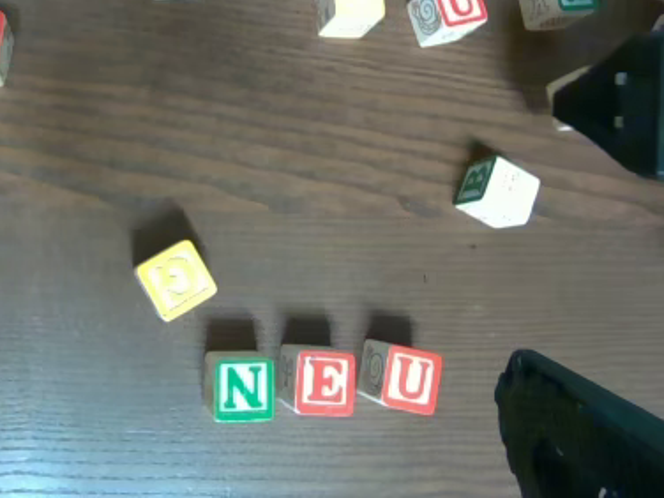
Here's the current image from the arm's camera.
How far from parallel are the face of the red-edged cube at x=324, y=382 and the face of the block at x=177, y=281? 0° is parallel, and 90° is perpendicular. 1°
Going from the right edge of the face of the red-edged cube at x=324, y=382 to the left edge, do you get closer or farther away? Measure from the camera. closer
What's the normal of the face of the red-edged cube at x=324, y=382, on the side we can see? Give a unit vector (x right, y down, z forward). x=0.37, y=-0.04, z=-0.93
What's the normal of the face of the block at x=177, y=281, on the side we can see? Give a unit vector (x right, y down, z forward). x=0.38, y=-0.02, z=-0.92
